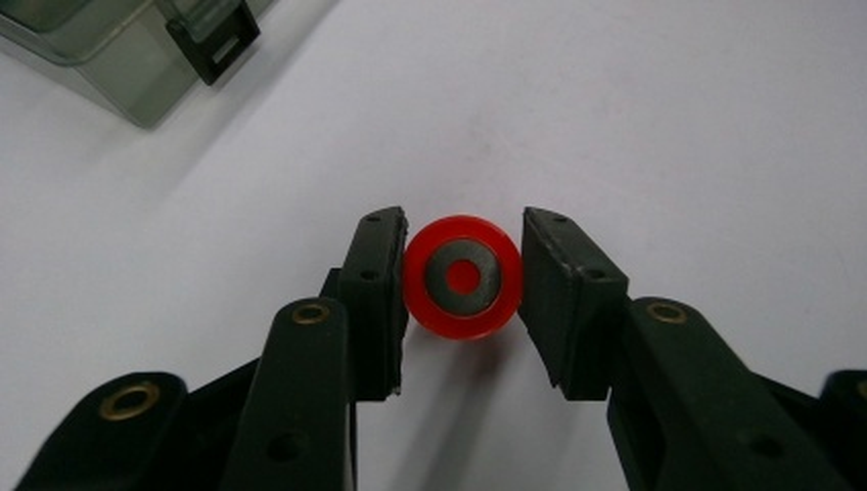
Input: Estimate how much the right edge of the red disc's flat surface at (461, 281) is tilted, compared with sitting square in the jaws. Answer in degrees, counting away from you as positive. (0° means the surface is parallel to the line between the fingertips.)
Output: 3
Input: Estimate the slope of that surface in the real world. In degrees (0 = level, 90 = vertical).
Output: 19°
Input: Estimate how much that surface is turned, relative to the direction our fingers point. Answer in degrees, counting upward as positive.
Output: 21
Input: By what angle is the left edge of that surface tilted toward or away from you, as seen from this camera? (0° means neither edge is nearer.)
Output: toward by 6°
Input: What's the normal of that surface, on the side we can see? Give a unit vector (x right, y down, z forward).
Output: [0.05, -0.06, -1.00]
